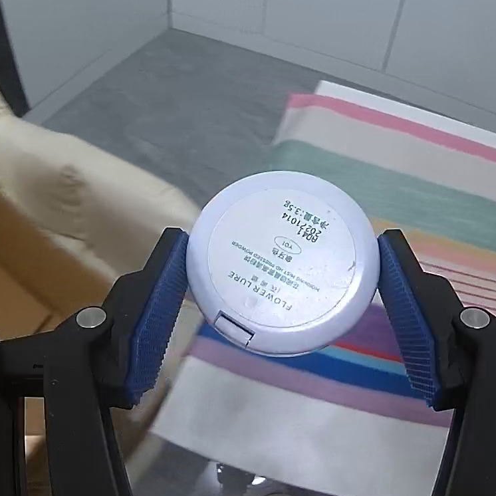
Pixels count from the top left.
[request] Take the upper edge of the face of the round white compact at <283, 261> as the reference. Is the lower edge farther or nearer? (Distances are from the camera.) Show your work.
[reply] Normal (right, down, forward): [-0.06, -0.32, -0.95]
Result: Nearer.
